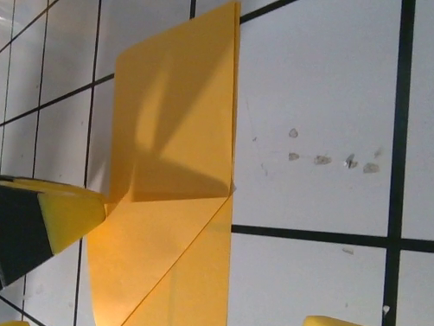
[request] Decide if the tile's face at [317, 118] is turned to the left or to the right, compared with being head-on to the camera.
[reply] To the left
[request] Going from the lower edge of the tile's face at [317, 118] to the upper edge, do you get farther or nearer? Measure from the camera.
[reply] Farther
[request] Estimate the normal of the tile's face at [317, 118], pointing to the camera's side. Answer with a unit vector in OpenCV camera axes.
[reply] x=-0.61, y=-0.16, z=-0.78
